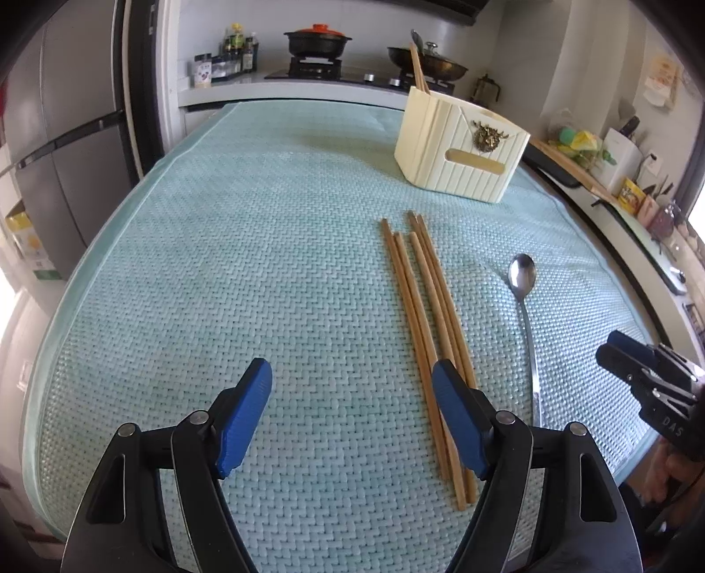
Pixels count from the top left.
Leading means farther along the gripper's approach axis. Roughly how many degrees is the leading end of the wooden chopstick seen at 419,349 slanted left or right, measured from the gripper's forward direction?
left by 5°

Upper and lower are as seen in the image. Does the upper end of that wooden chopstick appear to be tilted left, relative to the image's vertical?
yes

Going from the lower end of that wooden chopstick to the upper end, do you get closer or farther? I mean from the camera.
farther

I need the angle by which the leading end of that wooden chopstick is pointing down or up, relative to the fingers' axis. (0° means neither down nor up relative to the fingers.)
up by 35°

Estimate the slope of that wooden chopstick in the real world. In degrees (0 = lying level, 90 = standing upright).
1°

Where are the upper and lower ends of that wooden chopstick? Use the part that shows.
384,218 and 445,480

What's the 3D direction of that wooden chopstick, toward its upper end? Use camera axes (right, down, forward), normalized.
x=-0.09, y=-0.75, z=0.65

